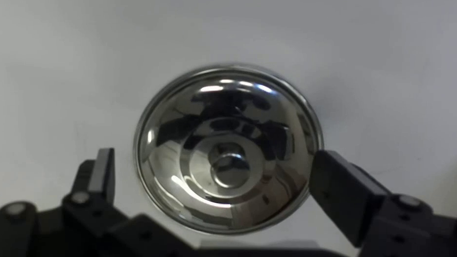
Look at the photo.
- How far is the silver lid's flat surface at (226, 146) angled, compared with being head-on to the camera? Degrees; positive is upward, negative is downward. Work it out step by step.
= Normal (right, down, forward): [0.08, 0.24, -0.97]
Result: -17
